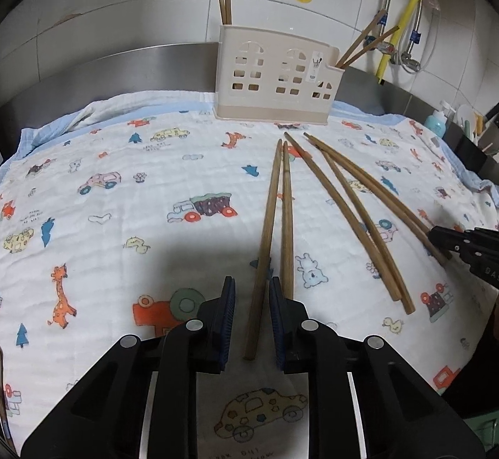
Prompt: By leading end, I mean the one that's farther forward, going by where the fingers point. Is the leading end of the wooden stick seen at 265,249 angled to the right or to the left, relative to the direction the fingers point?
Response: right

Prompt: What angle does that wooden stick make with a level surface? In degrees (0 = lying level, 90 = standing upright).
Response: 0 deg

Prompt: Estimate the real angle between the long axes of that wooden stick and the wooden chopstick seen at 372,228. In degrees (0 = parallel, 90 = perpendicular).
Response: 18 deg

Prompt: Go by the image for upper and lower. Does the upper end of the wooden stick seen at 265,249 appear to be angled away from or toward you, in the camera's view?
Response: away

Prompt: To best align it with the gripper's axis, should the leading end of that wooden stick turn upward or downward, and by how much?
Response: turn it 35 deg down

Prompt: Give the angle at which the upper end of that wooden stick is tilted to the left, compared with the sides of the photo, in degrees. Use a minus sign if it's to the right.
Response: -8

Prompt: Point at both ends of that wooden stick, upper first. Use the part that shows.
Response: 279,139 and 248,359

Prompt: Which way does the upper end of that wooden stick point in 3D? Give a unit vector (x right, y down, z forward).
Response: [0.16, -0.76, 0.63]

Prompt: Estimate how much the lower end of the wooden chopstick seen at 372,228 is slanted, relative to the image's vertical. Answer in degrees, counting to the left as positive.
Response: -29

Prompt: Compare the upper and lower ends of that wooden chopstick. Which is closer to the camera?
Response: lower

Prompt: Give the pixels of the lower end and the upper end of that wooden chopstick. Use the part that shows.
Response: 412,313 and 320,150

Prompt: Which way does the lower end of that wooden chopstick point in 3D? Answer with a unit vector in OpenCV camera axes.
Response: [0.16, 0.78, -0.61]

